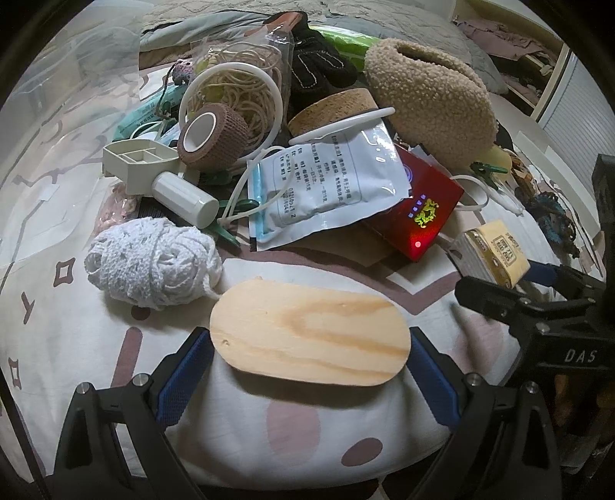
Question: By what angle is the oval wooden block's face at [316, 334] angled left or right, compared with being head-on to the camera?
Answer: 5 degrees right

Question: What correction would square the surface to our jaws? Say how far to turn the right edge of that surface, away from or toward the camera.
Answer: turn it 2 degrees toward the camera

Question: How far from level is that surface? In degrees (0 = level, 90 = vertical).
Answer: 3 degrees

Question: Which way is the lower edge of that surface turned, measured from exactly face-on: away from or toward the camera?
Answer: toward

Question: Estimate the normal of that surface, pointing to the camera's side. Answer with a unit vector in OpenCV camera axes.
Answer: [0.05, -0.50, -0.87]

